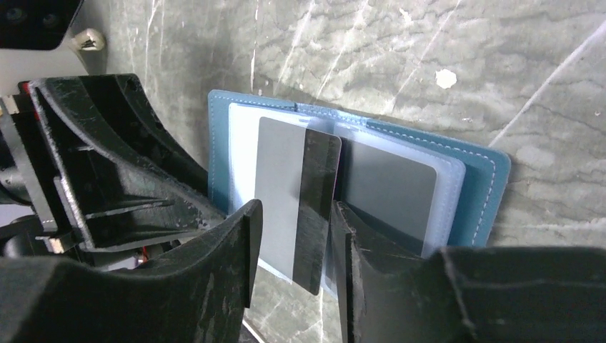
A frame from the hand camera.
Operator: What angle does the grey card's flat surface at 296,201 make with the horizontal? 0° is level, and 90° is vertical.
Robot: 6 degrees.
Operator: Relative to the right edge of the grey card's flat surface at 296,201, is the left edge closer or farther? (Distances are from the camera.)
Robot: Farther.
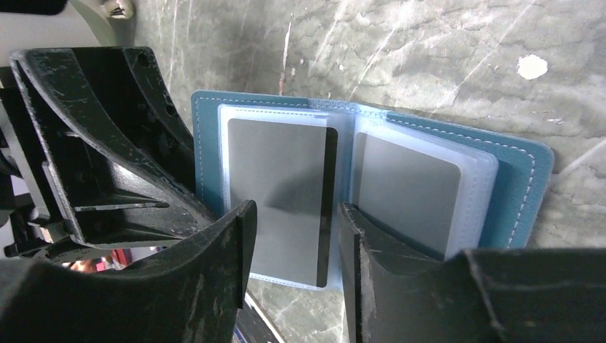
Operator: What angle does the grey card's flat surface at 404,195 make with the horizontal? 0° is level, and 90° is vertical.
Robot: 2 degrees.
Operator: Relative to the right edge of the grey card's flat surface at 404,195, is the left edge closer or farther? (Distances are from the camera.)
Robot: Farther.
